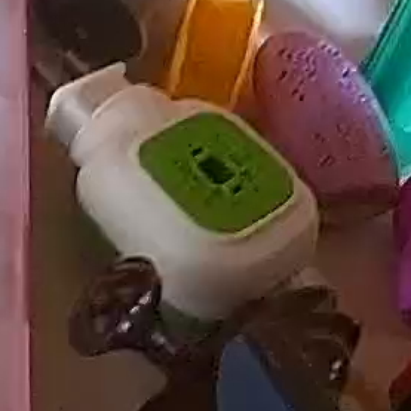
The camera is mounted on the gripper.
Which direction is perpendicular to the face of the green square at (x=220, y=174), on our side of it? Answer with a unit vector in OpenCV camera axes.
(0.29, -0.65, -0.70)

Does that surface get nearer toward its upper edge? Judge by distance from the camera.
No

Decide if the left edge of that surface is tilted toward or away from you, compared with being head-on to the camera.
Toward me

